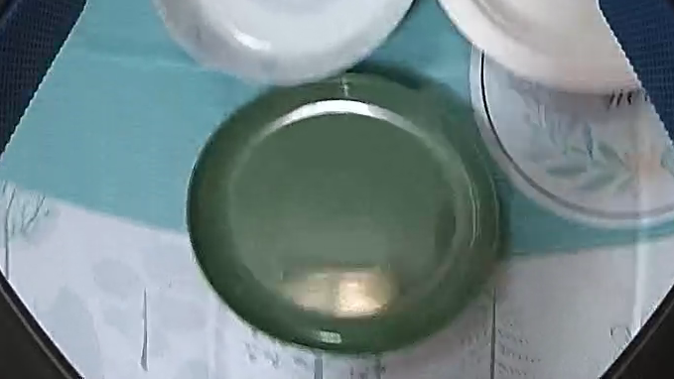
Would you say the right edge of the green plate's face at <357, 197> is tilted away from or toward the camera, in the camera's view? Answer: Toward the camera.
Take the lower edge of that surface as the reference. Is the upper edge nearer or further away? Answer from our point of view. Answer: Nearer.
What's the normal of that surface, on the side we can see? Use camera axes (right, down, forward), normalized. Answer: x=-0.24, y=0.12, z=-0.96
